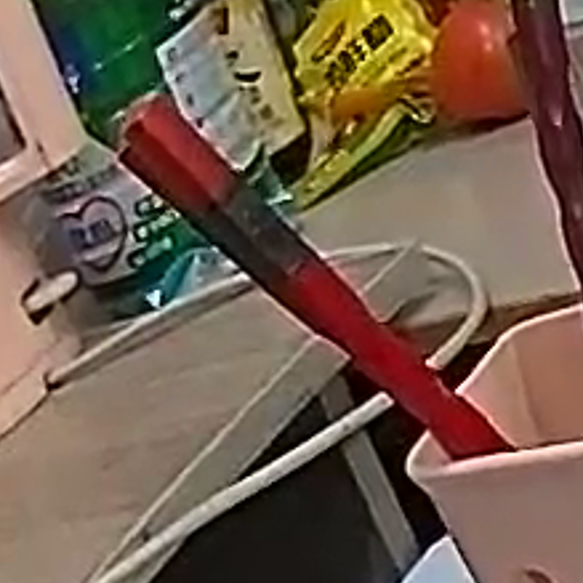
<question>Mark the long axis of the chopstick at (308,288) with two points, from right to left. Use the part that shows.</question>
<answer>(500,458) and (124,115)</answer>
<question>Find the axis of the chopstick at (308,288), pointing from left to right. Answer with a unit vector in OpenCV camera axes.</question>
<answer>(0.72, 0.61, 0.31)</answer>
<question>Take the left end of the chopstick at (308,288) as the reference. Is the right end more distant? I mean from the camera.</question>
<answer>Yes.</answer>
